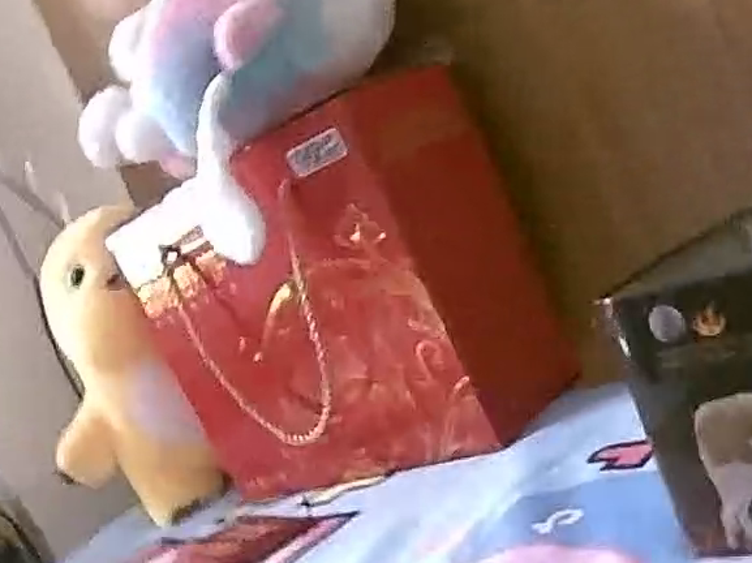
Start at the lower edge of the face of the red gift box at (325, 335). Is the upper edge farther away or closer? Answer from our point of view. closer
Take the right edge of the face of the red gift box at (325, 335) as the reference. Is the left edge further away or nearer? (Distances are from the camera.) further away
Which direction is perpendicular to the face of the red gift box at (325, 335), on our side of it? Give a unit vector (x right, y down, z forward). (-0.51, 0.33, -0.79)
